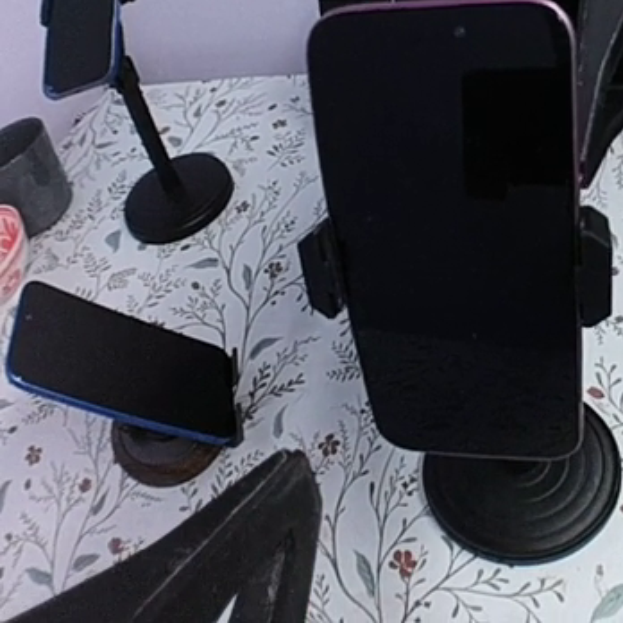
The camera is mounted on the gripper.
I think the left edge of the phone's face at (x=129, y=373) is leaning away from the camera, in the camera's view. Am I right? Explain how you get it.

Normal (right, down, forward): x=0.54, y=-0.57, z=-0.61
Result: No

